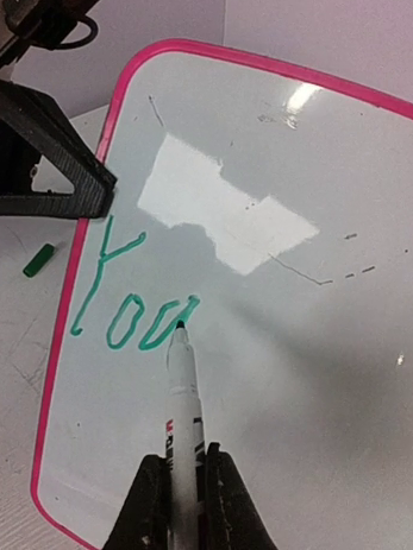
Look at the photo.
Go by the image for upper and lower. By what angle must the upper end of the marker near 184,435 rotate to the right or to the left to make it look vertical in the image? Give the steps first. Ends: upper 182,321; lower 187,549
Result: Turn it to the right by 1°.
